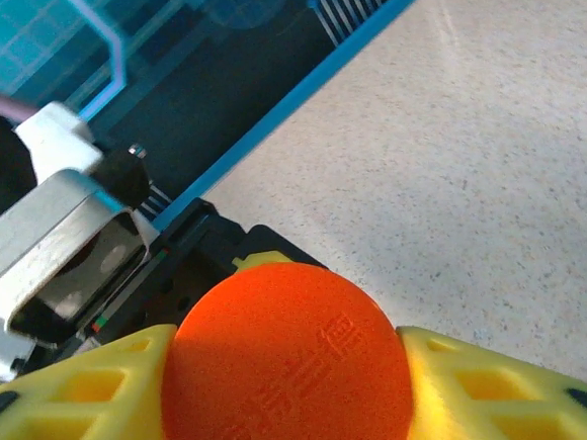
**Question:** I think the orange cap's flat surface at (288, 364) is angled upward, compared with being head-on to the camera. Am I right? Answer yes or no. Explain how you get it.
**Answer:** Normal (right, down, forward): x=0.00, y=-0.48, z=-0.88
Result: Yes.

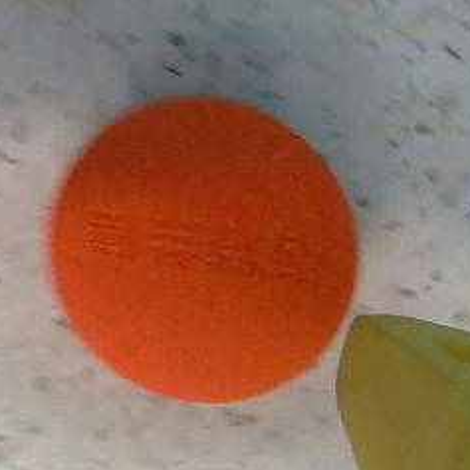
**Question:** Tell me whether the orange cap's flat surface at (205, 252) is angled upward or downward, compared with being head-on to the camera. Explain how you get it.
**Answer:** Normal (right, down, forward): x=0.04, y=0.15, z=-0.99
Result: Down.

